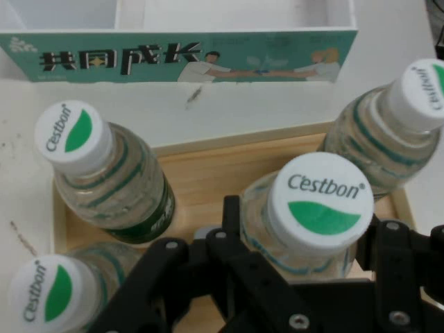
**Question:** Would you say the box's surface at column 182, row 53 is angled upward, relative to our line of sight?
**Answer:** No.

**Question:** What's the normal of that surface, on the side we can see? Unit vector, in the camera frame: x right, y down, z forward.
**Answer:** [0.00, 0.95, -0.32]

